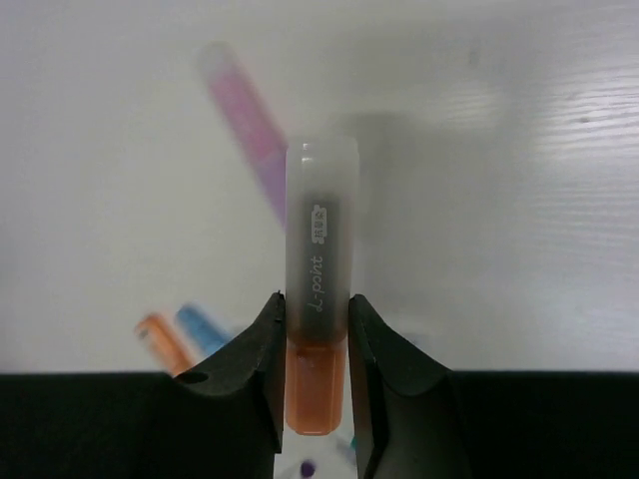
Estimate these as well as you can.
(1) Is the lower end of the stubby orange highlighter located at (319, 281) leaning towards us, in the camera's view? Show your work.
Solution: Ends: lower (310, 434); upper (328, 137)
Axis, upper to lower (right, down, forward): [-0.06, 0.97, 0.25]
Result: nope
